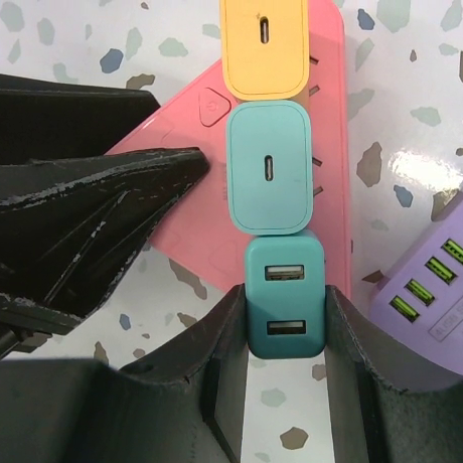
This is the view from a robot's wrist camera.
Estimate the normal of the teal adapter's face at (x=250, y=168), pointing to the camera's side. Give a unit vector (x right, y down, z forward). x=-0.22, y=0.10, z=-0.97
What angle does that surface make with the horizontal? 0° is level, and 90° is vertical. 10°
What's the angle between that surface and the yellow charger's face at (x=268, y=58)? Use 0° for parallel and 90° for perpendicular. 3°
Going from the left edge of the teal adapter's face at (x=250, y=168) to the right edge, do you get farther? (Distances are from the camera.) no
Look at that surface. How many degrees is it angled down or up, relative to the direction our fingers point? 42° up
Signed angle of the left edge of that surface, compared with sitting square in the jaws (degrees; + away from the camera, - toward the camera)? 4
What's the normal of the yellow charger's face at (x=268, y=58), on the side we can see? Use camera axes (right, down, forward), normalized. x=-0.27, y=0.06, z=-0.96
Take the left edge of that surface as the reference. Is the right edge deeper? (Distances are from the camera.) no
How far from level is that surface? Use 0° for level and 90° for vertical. 7°
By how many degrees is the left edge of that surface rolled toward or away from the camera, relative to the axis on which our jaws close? 7° away
